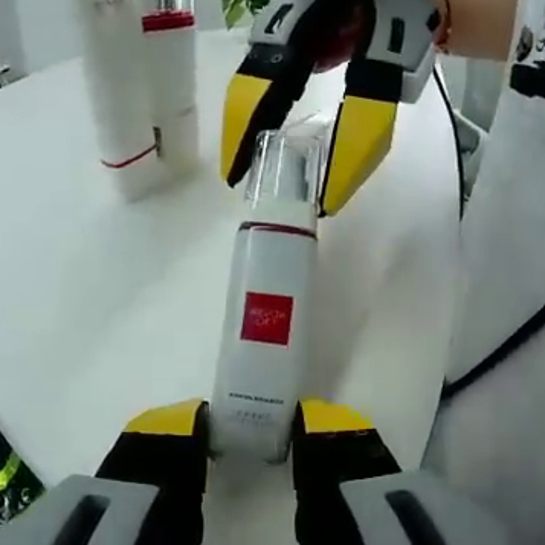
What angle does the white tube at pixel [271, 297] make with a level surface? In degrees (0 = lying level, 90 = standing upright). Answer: 29 deg
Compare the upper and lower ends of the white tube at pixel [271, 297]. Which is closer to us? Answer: Lower
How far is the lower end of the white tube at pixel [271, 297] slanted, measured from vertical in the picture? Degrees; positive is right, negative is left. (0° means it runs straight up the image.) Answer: -8
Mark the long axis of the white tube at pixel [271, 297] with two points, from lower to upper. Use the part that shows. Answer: [246, 458] and [290, 134]
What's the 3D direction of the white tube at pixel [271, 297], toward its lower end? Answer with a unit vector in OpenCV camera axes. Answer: [-0.12, 0.96, -0.25]
